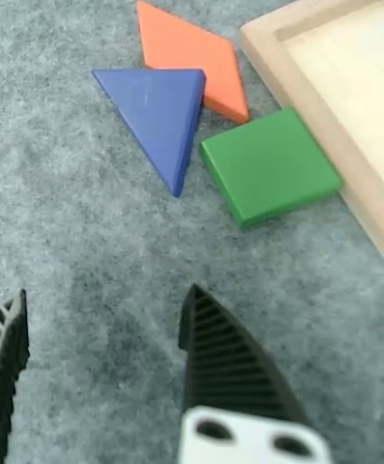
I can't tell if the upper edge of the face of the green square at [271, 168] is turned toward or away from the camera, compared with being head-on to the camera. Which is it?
Away from the camera.

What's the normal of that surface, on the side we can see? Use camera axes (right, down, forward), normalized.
(0.07, -0.33, -0.94)

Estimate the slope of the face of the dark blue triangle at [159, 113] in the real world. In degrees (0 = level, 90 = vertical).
13 degrees.

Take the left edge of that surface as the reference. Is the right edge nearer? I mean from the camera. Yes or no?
Yes.

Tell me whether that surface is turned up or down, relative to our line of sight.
Up.

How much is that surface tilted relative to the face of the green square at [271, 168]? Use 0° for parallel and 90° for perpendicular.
13 degrees.

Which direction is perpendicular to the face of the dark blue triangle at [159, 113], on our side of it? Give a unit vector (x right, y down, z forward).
(-0.11, -0.19, -0.98)

